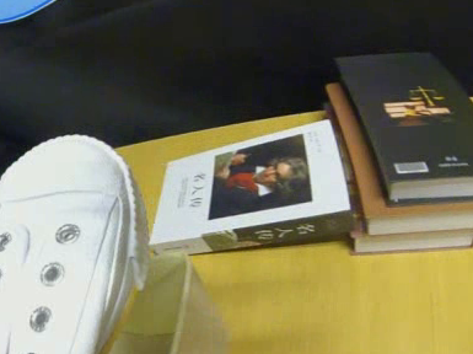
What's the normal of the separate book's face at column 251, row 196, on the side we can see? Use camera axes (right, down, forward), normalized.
(-0.40, -0.67, -0.63)
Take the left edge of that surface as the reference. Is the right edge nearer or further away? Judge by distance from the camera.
nearer
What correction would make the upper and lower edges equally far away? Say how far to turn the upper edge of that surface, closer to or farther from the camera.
turn it closer to the camera by 43 degrees
